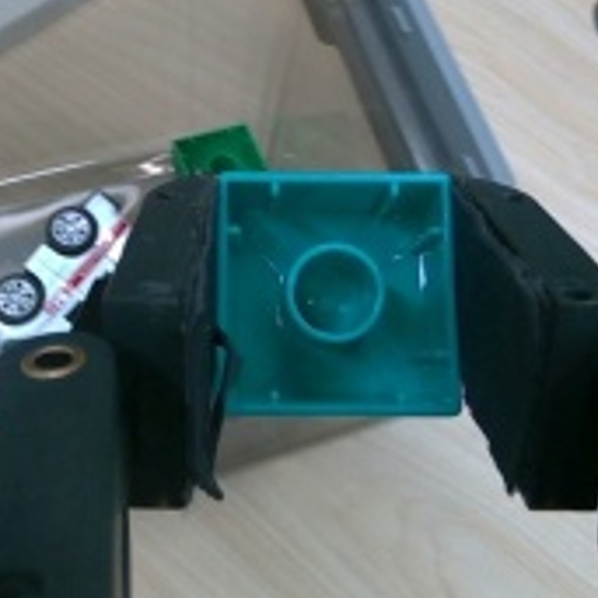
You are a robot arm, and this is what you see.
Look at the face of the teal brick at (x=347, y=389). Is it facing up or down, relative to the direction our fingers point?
Up.
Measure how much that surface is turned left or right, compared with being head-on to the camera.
Right by 4°.
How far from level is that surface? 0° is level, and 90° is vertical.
13°.
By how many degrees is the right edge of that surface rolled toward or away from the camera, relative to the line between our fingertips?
Toward the camera by 2°.
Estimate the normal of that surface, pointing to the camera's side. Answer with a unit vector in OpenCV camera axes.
[0.01, -0.12, -0.99]
